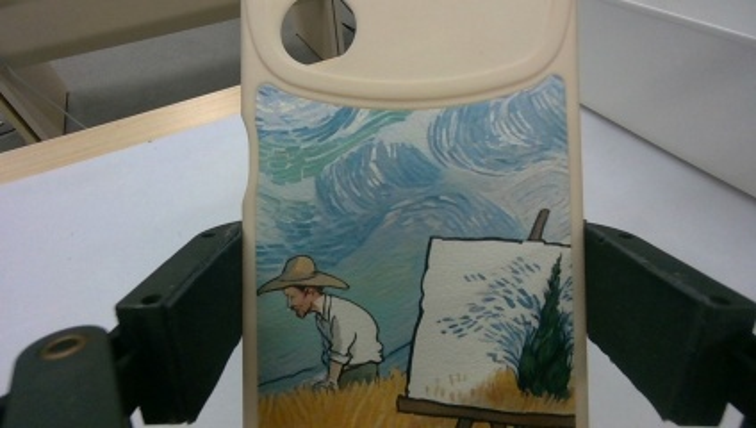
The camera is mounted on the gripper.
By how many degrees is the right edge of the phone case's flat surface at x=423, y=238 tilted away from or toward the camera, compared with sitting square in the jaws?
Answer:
away by 1 degree
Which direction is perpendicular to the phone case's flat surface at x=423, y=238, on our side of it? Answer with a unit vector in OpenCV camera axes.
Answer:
(0.02, -0.02, -1.00)
